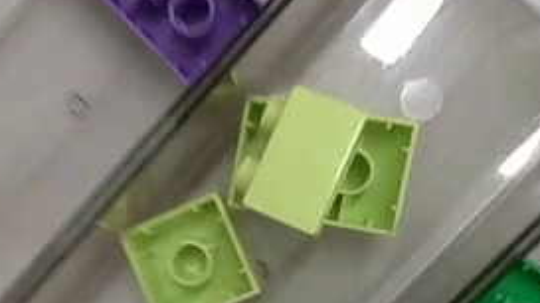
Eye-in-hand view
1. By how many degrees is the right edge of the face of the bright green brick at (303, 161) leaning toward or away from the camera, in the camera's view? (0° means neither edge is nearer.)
1 deg toward the camera
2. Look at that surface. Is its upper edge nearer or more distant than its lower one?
more distant
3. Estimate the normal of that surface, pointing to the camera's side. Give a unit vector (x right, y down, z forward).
x=-0.07, y=-0.17, z=-0.98
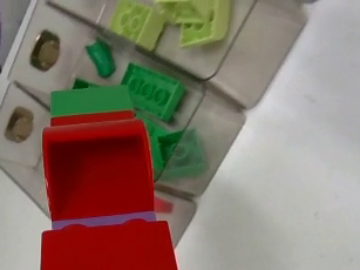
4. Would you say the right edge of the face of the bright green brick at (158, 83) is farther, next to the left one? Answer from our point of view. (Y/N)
N
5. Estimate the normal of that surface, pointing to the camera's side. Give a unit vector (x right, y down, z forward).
x=-0.59, y=-0.30, z=-0.75
